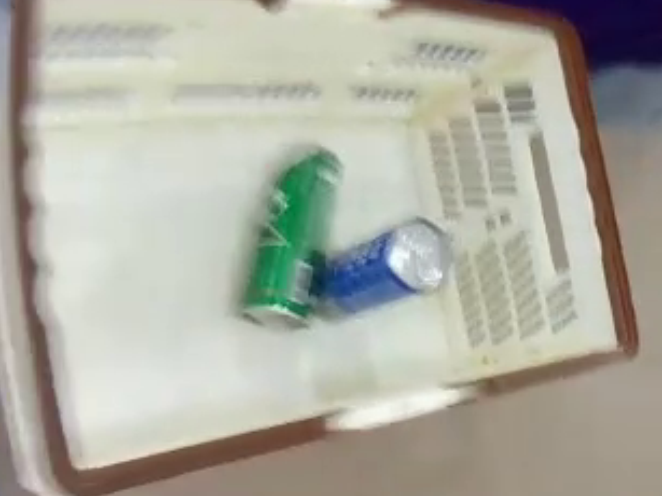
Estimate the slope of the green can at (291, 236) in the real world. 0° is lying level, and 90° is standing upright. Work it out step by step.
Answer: Ends: upper (317, 148); lower (269, 325)
Axis, lower to upper (right, down, forward): (0.23, -0.91, 0.34)
Up: (0.44, -0.21, -0.87)
Result: 0 degrees
